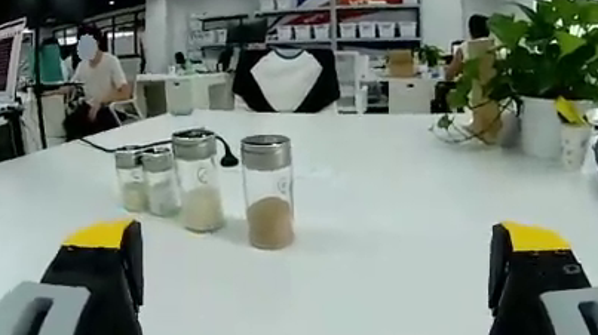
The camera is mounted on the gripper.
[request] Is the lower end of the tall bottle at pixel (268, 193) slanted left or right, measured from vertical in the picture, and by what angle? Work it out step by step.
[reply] Ends: lower (272, 249); upper (266, 135)
Result: 3 degrees right.
